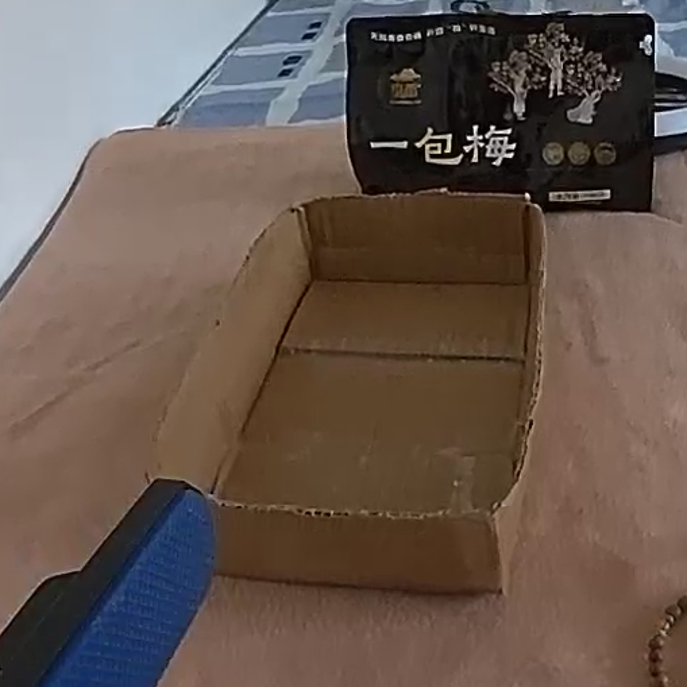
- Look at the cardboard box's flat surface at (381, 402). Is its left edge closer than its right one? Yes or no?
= No
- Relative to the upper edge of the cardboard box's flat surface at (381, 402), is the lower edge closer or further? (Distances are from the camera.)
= Closer
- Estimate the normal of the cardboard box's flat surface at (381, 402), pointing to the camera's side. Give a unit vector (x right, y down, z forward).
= x=-0.16, y=-0.78, z=-0.60
